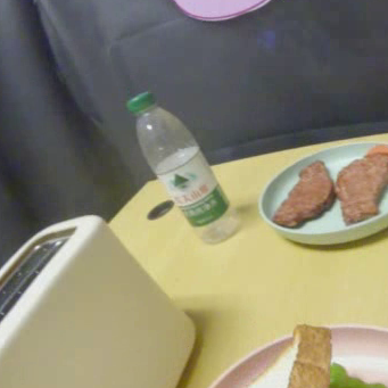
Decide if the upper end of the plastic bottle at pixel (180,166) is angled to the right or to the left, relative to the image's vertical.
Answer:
To the left
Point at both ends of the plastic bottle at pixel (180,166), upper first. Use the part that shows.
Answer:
(139,94) and (224,238)
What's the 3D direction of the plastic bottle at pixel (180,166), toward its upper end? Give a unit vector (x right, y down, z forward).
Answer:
x=-0.46, y=-0.86, z=-0.21
